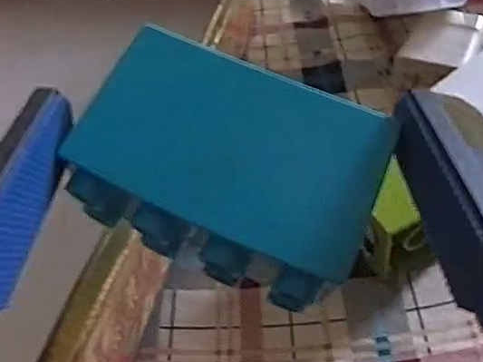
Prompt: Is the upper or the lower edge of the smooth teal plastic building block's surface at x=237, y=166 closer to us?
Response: Lower

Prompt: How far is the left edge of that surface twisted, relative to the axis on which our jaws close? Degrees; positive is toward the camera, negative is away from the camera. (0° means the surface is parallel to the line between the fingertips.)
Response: 0

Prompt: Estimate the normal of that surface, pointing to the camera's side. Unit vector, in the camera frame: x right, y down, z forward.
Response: x=0.02, y=-0.31, z=-0.95

